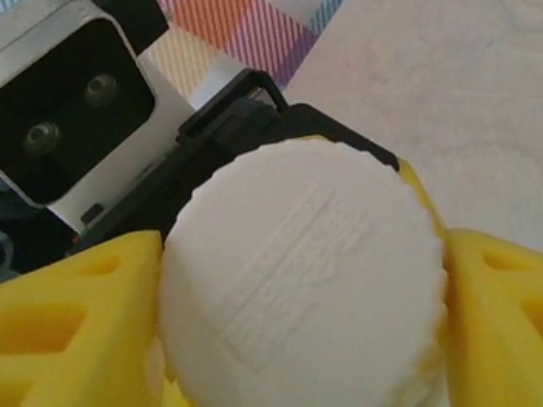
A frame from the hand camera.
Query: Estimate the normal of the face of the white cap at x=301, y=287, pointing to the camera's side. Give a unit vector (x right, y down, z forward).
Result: x=-0.24, y=-0.35, z=-0.91
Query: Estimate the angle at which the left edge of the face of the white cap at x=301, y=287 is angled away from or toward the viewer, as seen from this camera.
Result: Away from the viewer by 12°
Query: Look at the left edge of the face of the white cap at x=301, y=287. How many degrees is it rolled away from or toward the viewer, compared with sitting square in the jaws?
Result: Away from the viewer by 11°
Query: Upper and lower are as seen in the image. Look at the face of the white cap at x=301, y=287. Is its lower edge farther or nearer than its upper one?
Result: Nearer
